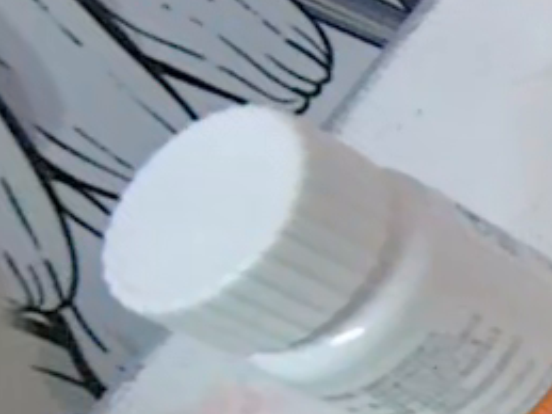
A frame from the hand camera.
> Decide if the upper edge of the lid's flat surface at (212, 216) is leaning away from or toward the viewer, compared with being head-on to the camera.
Away.
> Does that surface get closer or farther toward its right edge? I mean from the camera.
Closer.
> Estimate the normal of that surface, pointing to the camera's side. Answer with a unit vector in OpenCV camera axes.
x=-0.74, y=-0.39, z=-0.55
